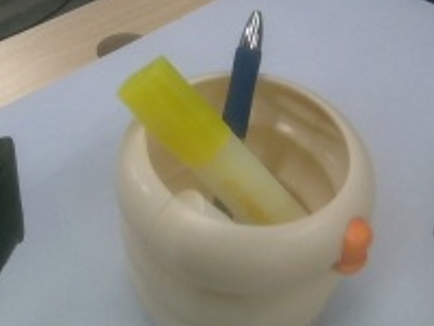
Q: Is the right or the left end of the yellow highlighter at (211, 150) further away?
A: Right
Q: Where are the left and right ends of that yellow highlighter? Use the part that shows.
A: (134, 73) and (291, 229)
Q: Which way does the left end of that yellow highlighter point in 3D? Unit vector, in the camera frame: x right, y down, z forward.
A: (-0.64, -0.63, -0.44)
